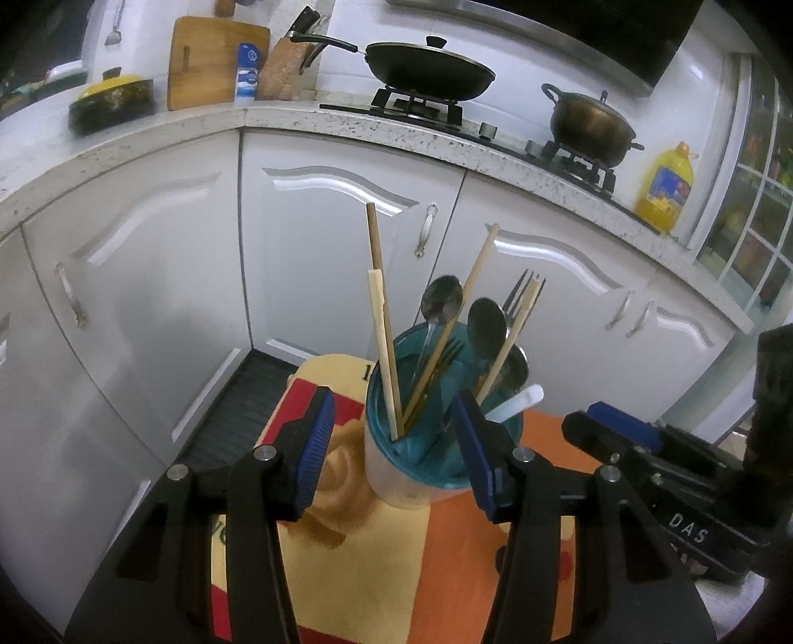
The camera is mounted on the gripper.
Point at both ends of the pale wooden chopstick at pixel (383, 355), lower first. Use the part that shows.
(395, 440) and (372, 269)

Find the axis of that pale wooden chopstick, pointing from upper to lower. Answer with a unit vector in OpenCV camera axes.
x=0.09, y=0.89, z=0.45

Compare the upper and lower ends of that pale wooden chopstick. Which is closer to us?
upper

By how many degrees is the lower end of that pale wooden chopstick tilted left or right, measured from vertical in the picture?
right by 8°

